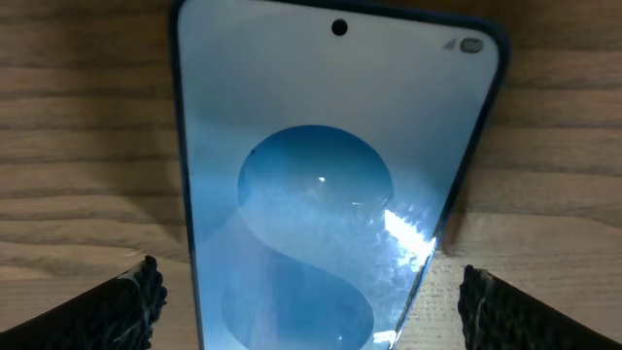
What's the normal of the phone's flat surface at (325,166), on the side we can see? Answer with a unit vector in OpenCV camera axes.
[-0.06, 0.47, -0.88]
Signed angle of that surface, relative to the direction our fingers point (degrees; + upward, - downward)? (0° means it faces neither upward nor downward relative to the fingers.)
-2
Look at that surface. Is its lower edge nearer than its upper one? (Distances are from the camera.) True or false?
False.
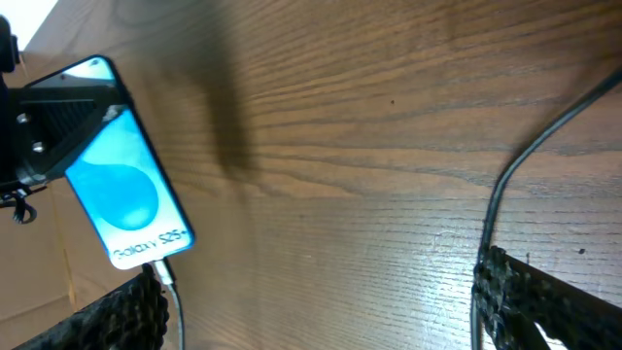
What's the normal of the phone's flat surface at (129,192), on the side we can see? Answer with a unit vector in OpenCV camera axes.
[-0.04, 0.23, -0.97]
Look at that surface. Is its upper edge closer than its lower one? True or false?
True.
